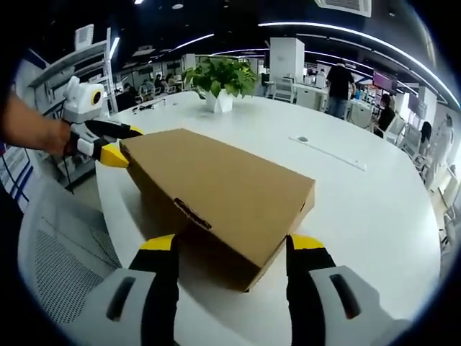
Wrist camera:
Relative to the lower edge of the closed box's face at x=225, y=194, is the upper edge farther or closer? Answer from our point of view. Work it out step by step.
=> Normal (right, down, forward): [0.02, -0.81, -0.58]
Result: farther
